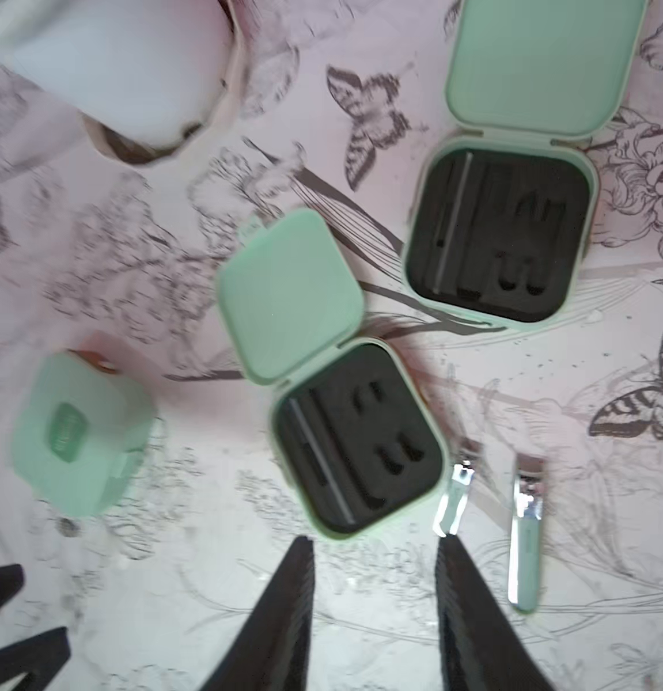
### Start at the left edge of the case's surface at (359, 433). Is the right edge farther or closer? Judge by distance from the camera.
Closer

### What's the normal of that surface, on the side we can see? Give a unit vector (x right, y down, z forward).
(-0.35, -0.07, -0.93)

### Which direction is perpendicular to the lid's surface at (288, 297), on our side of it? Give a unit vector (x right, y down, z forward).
(-0.37, -0.06, -0.93)

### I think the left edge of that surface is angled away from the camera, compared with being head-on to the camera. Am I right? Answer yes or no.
Yes

